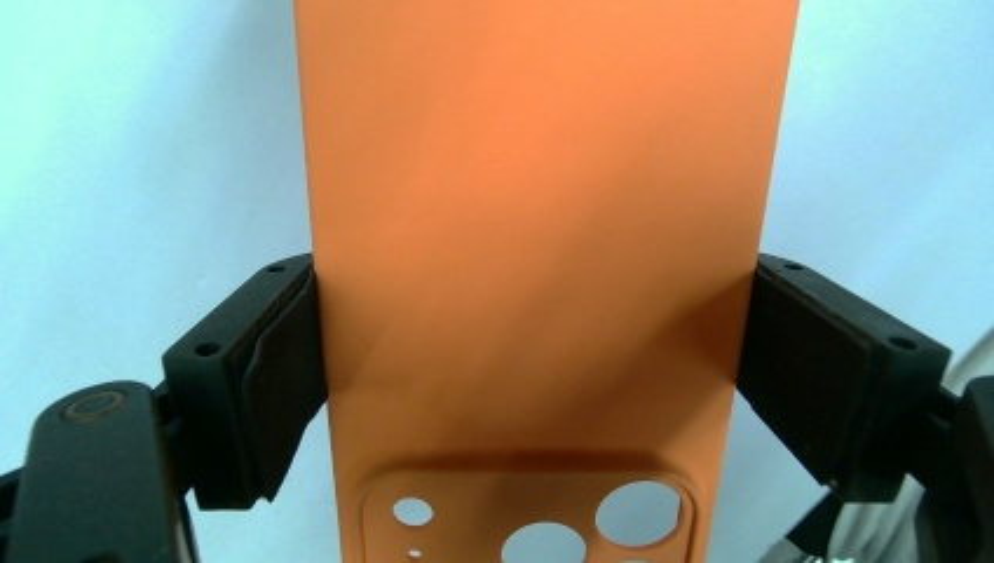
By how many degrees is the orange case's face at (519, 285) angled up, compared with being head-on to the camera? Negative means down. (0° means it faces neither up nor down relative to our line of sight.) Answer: -16
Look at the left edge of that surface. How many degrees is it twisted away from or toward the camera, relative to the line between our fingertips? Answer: toward by 1 degree
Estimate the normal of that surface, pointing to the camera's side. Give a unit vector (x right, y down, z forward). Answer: [0.01, 0.26, -0.97]
